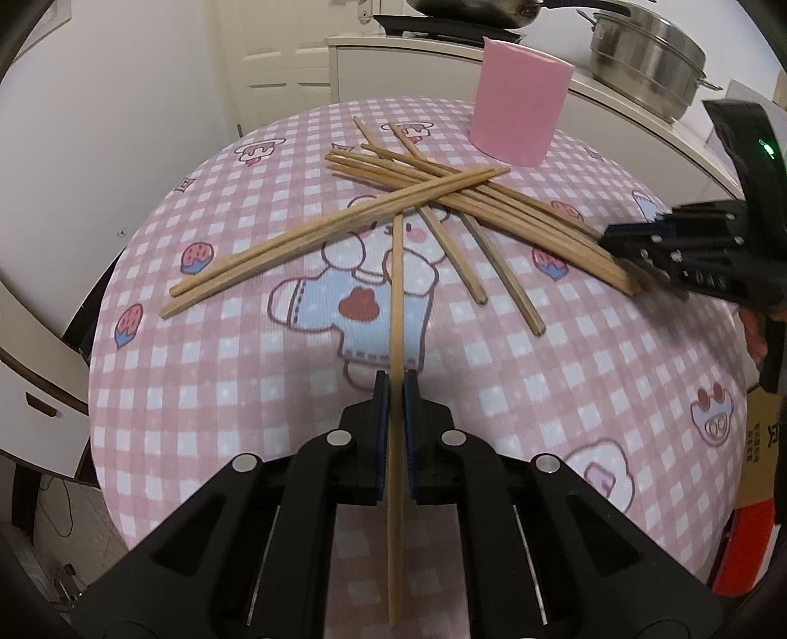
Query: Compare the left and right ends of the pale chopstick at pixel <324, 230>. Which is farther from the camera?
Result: The right end.
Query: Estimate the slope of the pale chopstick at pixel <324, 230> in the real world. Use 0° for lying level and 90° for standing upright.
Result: 4°.
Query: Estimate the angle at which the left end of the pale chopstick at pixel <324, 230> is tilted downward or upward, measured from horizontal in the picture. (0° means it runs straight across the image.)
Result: Downward by 24°.
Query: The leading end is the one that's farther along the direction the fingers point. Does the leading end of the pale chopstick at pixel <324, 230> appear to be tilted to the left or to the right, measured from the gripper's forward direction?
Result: To the right.
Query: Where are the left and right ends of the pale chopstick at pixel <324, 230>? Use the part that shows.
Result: <160, 316> and <499, 168>
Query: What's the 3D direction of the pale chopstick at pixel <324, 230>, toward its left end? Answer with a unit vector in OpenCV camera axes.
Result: (-0.87, 0.45, -0.21)
